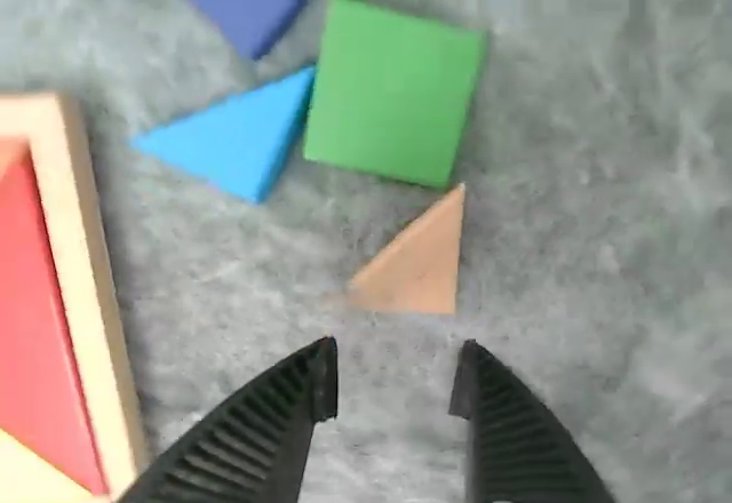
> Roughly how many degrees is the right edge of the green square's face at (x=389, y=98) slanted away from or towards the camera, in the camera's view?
1° towards the camera
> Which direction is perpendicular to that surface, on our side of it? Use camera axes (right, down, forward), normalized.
x=-0.06, y=0.24, z=-0.97
